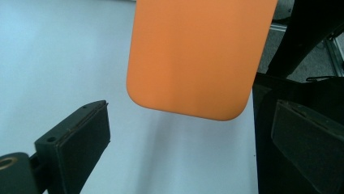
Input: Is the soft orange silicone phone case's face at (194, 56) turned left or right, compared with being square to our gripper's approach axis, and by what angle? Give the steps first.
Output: Normal (right, down, forward): (-0.01, 0.24, -0.97)
Fingers: (0.00, -0.30, 0.95)
Result: 0°.
